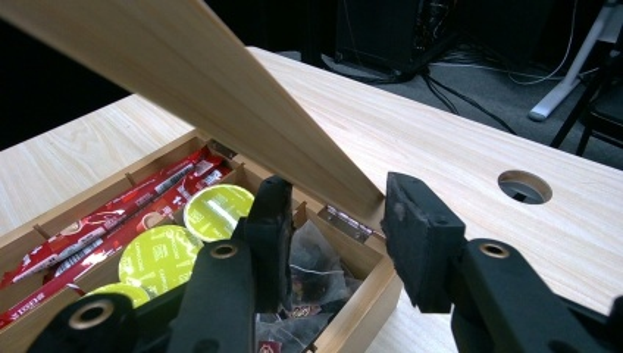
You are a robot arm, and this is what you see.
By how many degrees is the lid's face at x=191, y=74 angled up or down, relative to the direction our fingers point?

13° down

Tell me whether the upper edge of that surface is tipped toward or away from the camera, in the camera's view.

toward

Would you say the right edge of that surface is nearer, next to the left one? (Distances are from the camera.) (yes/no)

no

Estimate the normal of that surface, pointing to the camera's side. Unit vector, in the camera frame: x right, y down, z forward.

[0.62, 0.40, -0.67]

